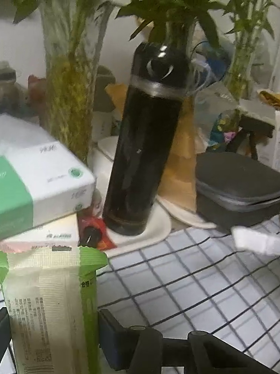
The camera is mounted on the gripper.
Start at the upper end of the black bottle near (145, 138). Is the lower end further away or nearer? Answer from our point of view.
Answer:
further away
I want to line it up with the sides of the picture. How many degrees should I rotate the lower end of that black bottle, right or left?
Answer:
turn it 12 deg right
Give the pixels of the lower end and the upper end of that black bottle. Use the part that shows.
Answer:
(122, 234) and (162, 43)
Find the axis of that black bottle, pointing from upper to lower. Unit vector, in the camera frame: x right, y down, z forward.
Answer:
(-0.23, 0.84, 0.49)
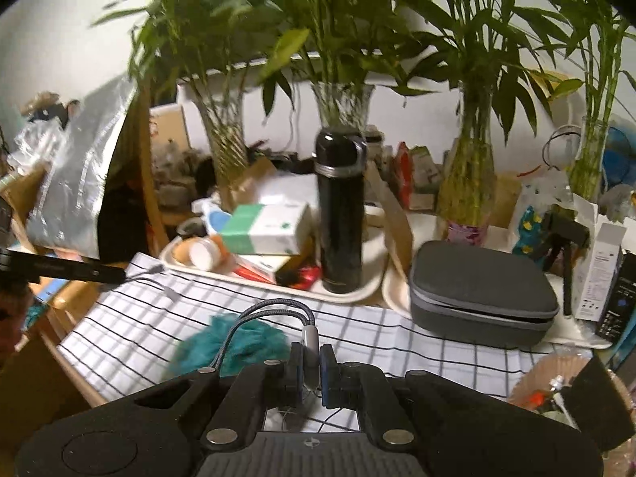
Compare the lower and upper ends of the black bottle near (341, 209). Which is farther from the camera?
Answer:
the lower end
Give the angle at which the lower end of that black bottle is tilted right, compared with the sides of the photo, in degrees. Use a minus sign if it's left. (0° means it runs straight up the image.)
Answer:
1
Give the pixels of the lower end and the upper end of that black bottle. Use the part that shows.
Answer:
(341, 293) and (339, 126)
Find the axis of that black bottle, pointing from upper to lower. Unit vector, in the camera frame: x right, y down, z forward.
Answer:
(0.05, 0.83, 0.55)
